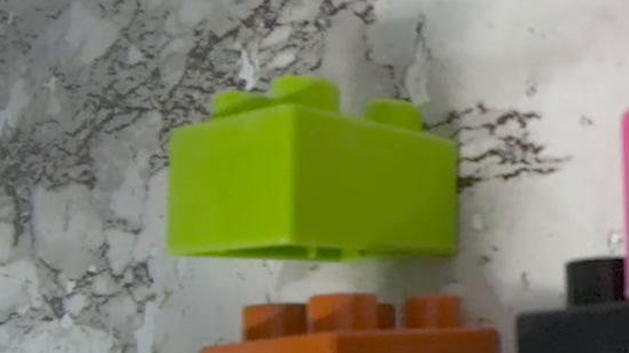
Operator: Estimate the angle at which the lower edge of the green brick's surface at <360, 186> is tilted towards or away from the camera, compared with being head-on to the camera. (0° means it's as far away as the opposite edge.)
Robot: 6 deg towards the camera.
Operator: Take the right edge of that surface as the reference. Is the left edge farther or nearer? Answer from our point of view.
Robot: Nearer.
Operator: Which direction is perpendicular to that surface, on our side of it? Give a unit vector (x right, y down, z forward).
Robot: x=0.52, y=-0.09, z=-0.85
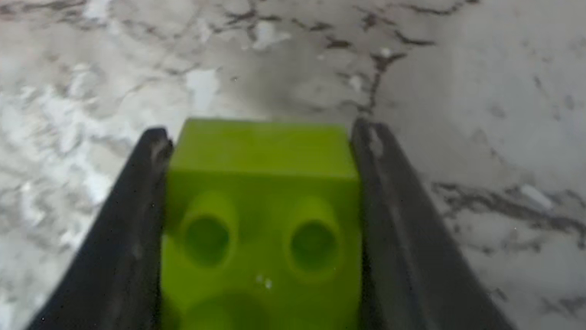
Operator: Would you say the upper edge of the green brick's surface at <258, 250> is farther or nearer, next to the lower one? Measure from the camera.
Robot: Nearer.
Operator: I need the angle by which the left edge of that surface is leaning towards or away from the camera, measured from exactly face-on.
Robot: 2 deg towards the camera.
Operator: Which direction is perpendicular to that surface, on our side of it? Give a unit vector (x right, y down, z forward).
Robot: x=0.09, y=0.29, z=-0.95
